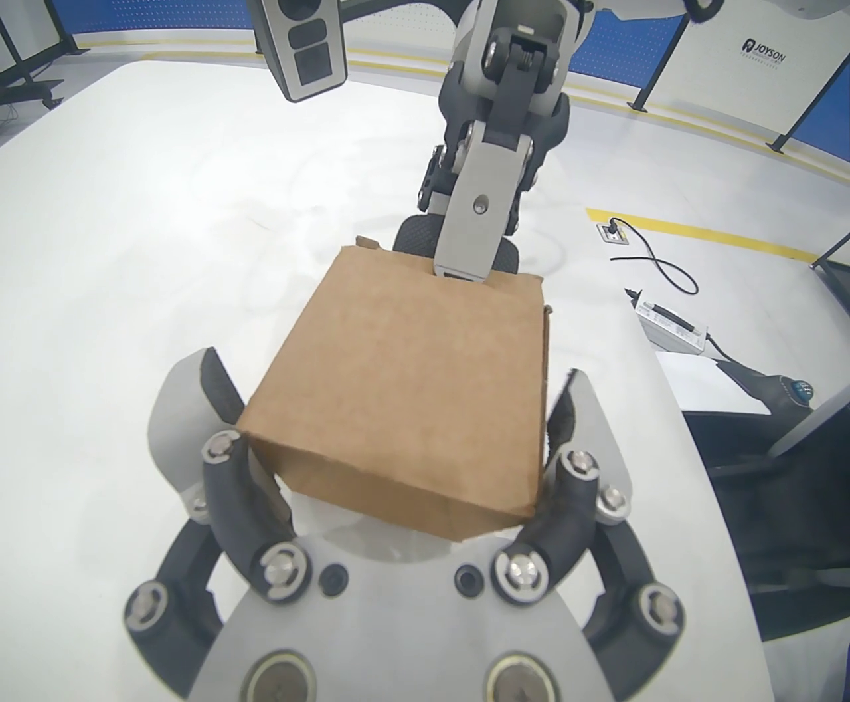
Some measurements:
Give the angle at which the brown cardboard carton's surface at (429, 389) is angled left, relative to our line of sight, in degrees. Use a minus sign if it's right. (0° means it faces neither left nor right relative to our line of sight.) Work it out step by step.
Normal (right, down, forward): [0.15, -0.56, -0.81]
Result: -10

